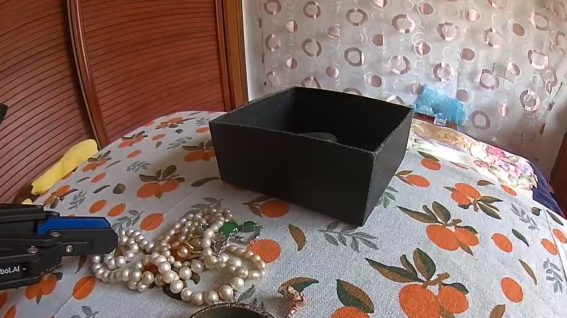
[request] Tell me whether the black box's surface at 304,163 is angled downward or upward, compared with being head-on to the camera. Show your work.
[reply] Normal (right, down, forward): (-0.53, 0.41, -0.74)
Result: down
